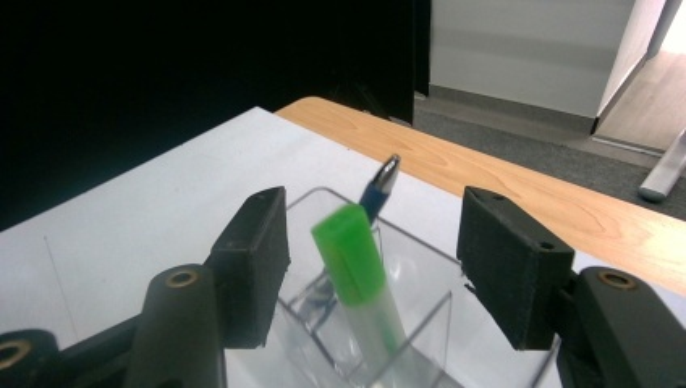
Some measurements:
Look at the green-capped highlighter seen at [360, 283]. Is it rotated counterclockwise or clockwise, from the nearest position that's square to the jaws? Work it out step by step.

Ends: lower [390, 366]; upper [333, 209]
Axis, upper to lower (right, down, forward): [0.30, 0.87, 0.40]
Fingers: [-0.01, -0.31, 0.95]
Result: CCW

